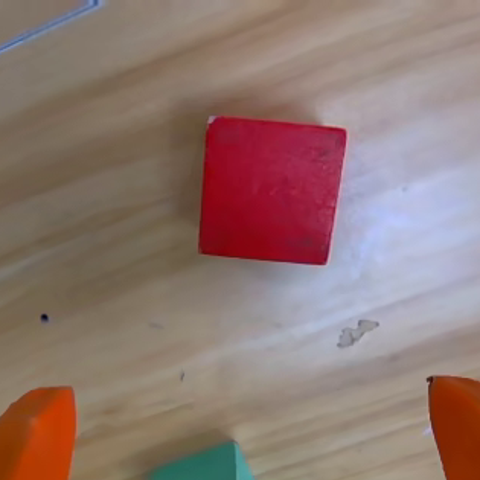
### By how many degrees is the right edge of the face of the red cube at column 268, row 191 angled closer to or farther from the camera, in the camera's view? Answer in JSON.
{"direction": "farther", "degrees": 3}

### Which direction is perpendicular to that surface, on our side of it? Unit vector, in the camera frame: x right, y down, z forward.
[0.01, 0.20, -0.98]

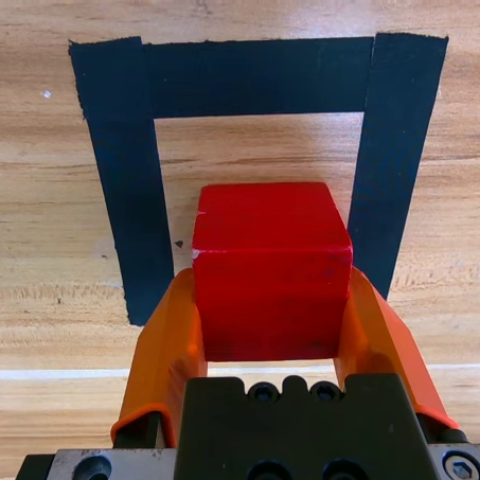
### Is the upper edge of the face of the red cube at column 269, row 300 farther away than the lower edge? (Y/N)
N

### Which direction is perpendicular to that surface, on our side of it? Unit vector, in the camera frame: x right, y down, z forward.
[0.02, 0.51, -0.86]

